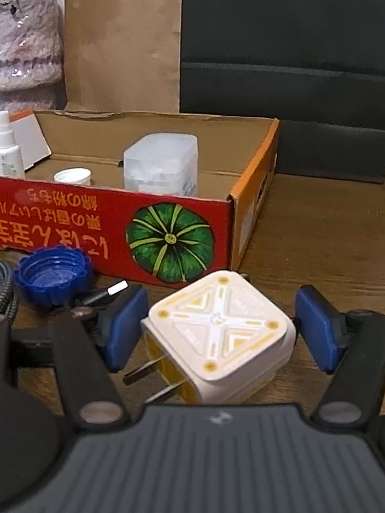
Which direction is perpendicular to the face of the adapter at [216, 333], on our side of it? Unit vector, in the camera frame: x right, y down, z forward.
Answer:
[0.02, -0.77, -0.63]
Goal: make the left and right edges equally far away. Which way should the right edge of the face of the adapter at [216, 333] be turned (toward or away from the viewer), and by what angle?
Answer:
Turn it toward the viewer by 4°
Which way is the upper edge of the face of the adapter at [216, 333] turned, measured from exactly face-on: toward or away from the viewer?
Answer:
Away from the viewer
